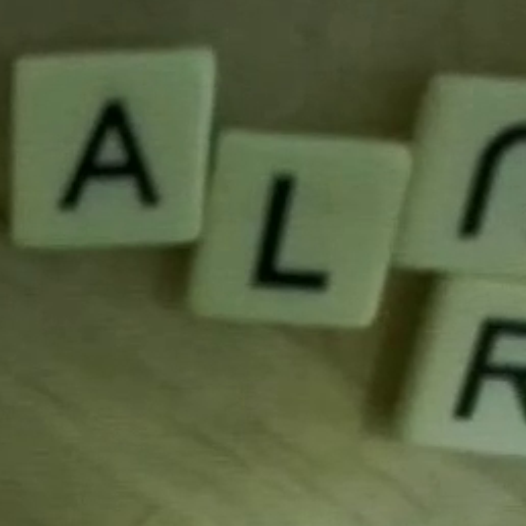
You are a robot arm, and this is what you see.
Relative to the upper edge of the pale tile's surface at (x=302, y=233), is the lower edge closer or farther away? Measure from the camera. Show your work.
Normal (right, down, forward): [0.22, 0.28, -0.93]
Result: Farther away

